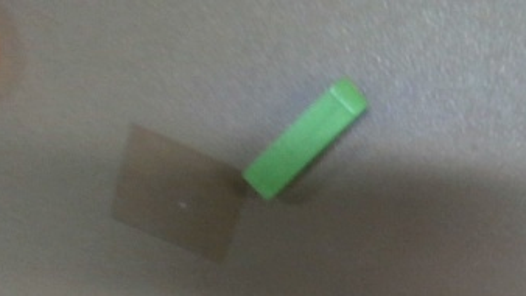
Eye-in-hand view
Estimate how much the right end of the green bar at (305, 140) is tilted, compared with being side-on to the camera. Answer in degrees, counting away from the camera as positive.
-10
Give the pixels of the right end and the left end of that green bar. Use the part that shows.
(358, 90) and (254, 188)
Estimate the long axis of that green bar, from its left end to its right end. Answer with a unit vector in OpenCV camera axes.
(0.70, -0.67, -0.24)
